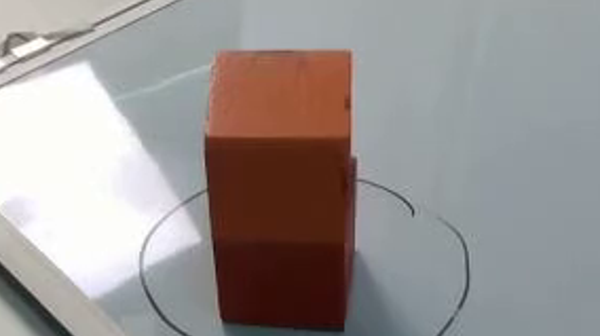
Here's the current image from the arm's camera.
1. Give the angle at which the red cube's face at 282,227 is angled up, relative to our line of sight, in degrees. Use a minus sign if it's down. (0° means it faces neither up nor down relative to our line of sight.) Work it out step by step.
Normal (right, down, forward): x=-0.03, y=0.69, z=-0.73
Result: -46
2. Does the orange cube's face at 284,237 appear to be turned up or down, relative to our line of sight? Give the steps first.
Normal (right, down, forward): x=-0.02, y=0.69, z=-0.73
Result: Down
